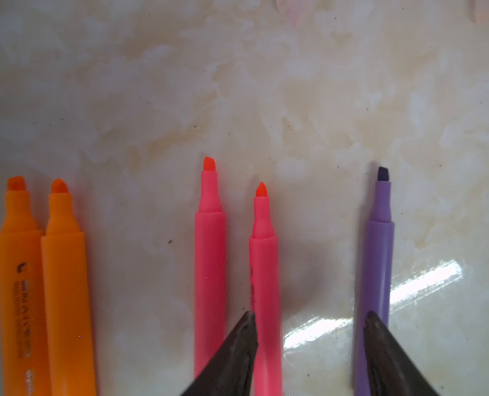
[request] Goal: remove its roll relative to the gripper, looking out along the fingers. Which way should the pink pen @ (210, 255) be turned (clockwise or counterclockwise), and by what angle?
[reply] turn it 1 degree counterclockwise
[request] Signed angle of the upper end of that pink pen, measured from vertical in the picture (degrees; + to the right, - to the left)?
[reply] 0
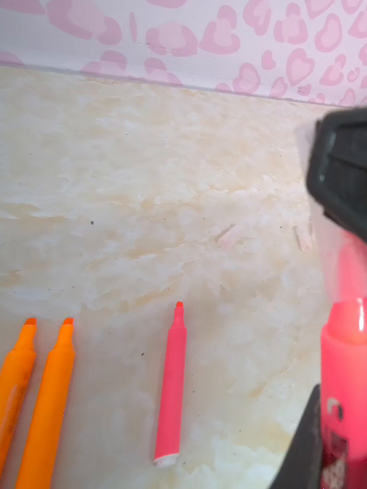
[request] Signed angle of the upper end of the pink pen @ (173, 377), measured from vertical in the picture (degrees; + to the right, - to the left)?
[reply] 5
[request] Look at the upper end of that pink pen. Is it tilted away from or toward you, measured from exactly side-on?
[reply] away from me
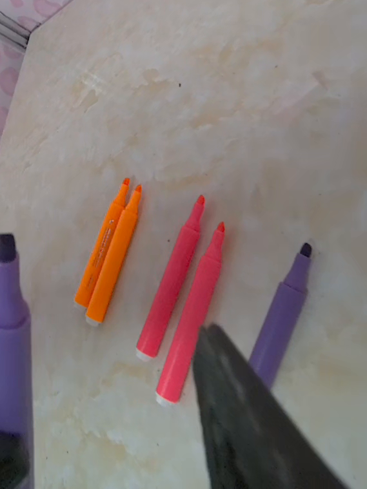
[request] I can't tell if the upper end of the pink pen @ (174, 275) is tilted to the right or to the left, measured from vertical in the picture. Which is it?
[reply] to the right
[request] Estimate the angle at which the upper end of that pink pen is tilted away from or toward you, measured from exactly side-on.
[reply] 7 degrees toward me
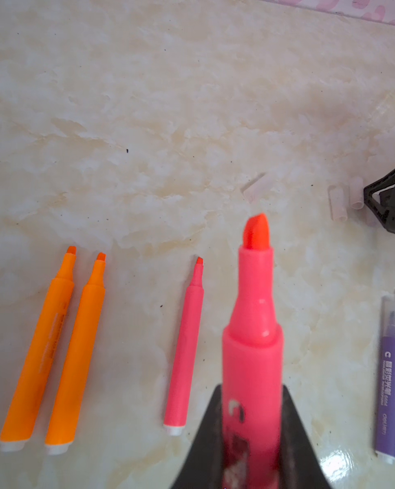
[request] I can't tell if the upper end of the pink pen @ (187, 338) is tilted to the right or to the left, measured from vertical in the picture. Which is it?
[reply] to the right
